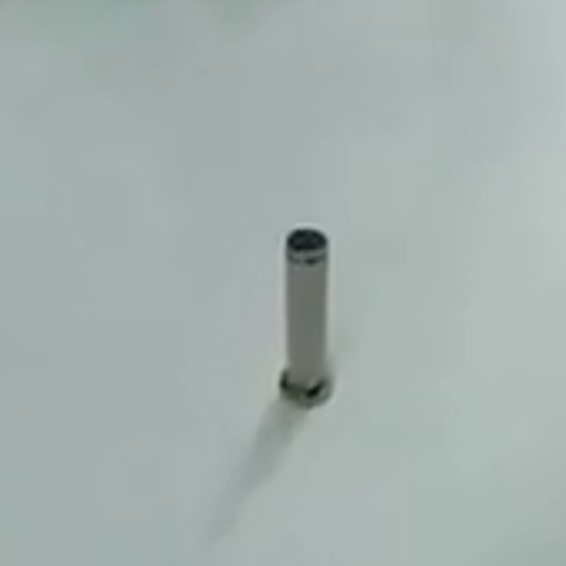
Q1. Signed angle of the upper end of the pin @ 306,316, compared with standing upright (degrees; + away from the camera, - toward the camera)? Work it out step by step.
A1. Ends: upper 306,228; lower 307,404
Axis, lower to upper (right, down, forward): [-0.03, -0.76, -0.65]
Up: [-0.02, -0.76, -0.65]
Result: 0

